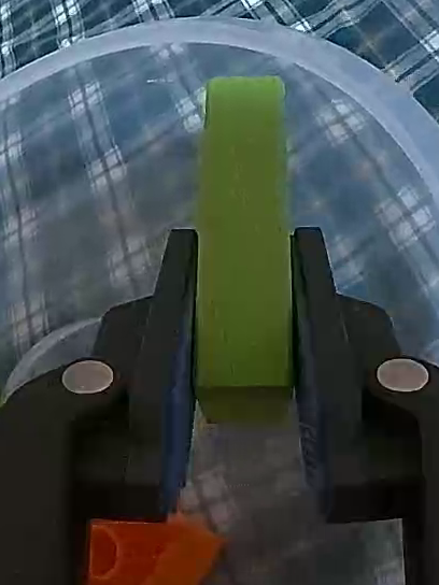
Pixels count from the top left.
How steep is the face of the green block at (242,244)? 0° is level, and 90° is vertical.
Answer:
24 degrees
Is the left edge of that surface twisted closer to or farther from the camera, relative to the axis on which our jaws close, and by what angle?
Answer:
farther from the camera by 2 degrees
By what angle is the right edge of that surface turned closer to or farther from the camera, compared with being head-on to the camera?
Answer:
closer to the camera by 3 degrees
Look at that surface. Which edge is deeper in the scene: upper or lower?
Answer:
the upper edge
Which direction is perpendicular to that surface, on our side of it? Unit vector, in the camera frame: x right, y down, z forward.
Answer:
[-0.07, -0.39, -0.92]
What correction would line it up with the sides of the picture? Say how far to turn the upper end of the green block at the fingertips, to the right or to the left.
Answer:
0 degrees
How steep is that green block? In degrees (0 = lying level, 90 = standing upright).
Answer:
2 degrees
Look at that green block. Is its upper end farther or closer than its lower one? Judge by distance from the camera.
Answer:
farther
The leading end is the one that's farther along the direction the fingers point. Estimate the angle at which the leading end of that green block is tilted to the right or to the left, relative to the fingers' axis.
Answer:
0 degrees
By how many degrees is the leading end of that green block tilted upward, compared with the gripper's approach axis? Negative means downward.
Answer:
34
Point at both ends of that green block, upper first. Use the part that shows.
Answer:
(244,77) and (244,423)
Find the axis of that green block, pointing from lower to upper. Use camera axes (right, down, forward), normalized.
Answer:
[0.02, -0.92, 0.39]
